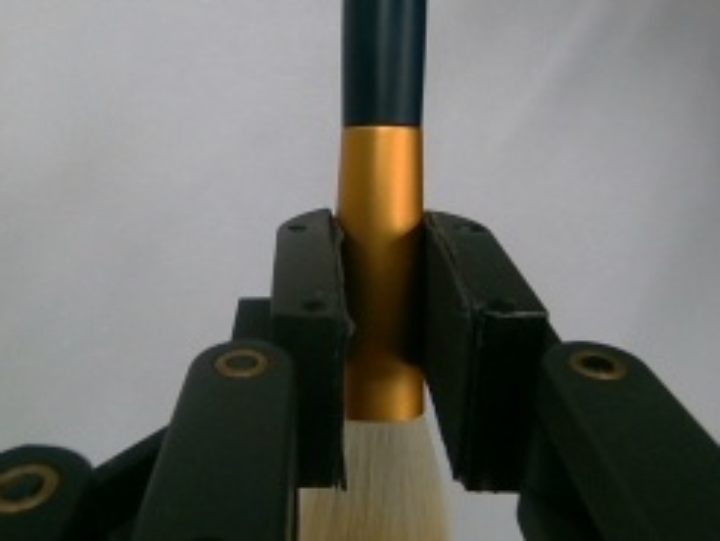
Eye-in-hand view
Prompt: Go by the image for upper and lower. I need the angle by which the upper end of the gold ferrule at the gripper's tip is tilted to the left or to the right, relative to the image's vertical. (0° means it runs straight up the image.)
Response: To the left by 1 degree

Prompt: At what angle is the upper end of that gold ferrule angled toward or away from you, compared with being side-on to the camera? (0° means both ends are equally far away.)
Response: Toward me by 9 degrees

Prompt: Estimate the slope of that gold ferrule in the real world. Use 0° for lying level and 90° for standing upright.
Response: 23 degrees

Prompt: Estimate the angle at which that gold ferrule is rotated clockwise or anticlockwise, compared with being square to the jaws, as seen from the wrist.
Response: Anticlockwise by 2 degrees

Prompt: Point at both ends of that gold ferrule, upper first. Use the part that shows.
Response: (380, 126) and (385, 419)

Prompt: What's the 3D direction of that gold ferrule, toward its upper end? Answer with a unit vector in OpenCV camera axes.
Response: x=-0.02, y=-0.99, z=-0.15

